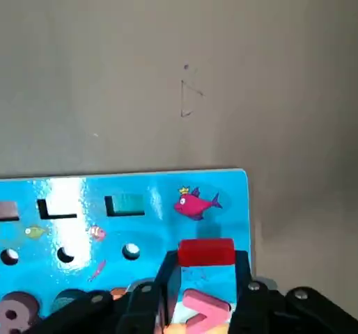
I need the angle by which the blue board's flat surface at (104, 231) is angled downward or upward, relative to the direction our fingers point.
4° down.
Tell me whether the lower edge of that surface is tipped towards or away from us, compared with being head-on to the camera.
Away.
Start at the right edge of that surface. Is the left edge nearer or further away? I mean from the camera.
Further away.
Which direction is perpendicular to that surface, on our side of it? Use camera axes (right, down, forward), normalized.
(-0.17, 0.18, -0.97)
